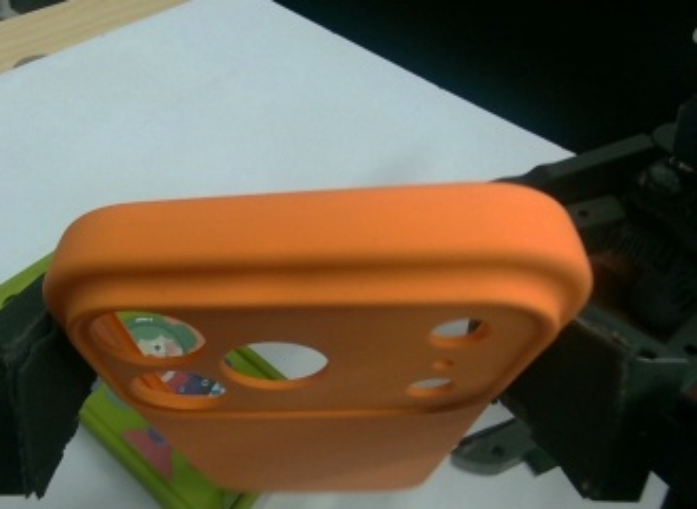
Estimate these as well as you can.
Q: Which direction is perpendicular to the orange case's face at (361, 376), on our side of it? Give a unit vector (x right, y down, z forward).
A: [0.09, 0.77, -0.63]
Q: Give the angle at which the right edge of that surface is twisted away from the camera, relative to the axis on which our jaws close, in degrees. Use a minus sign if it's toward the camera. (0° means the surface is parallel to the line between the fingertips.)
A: -2
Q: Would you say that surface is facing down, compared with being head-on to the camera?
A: yes
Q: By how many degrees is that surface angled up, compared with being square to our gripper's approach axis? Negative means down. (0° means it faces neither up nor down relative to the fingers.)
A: -33
